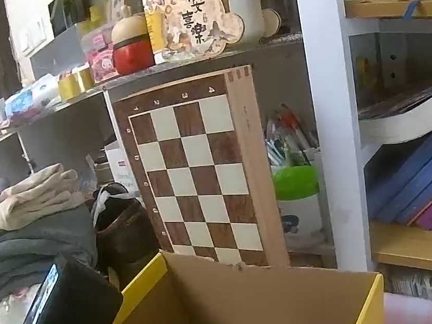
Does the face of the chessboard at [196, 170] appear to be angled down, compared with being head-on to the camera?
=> Yep.
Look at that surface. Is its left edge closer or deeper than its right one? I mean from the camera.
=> Deeper.
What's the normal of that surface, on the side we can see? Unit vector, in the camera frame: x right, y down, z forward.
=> (-0.54, 0.38, -0.75)
